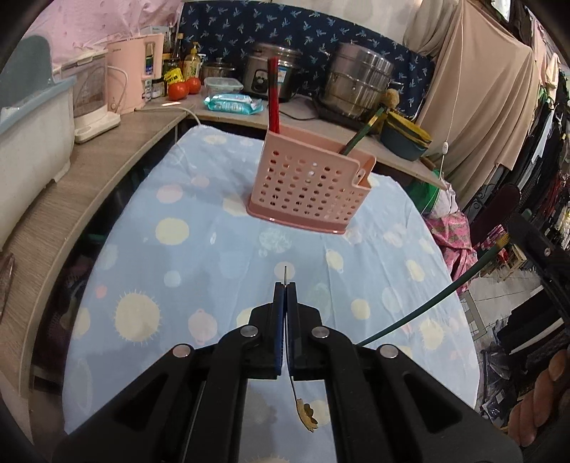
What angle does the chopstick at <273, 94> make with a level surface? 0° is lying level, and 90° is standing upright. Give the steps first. Ends: lower <274, 133>; upper <272, 56>
Axis, upper to lower (right, down, forward): (0.00, 0.64, 0.76)
Up: (0.27, -0.64, -0.72)
Result: 74°.
